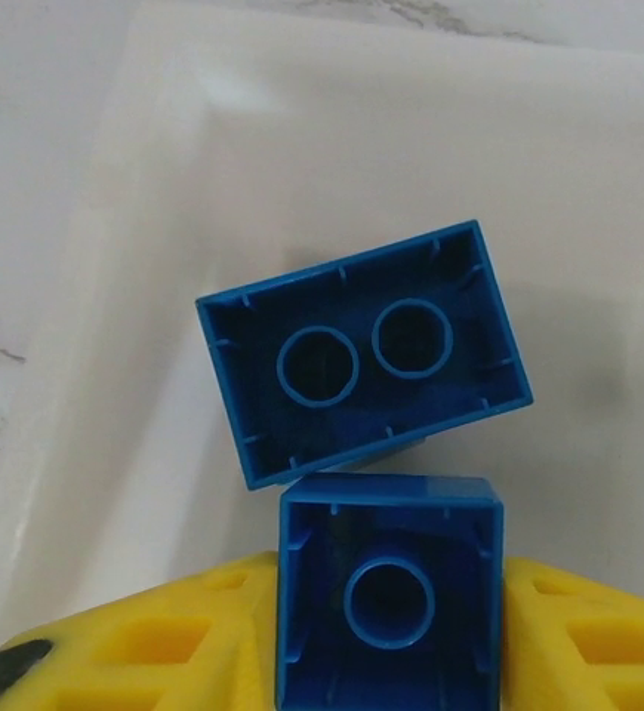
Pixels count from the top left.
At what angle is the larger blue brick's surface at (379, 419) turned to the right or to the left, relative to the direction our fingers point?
left by 1 degree
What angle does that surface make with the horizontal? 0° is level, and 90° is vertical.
3 degrees
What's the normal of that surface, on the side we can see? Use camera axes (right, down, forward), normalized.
[-0.13, -0.20, -0.97]
